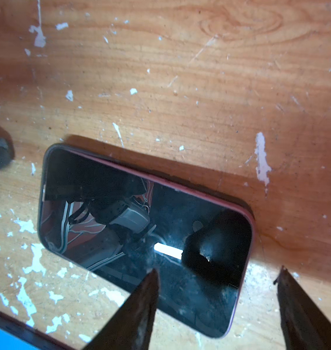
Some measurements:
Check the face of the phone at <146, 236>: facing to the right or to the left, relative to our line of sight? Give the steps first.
Normal (right, down, forward): x=-0.46, y=0.13, z=-0.88
Result: left

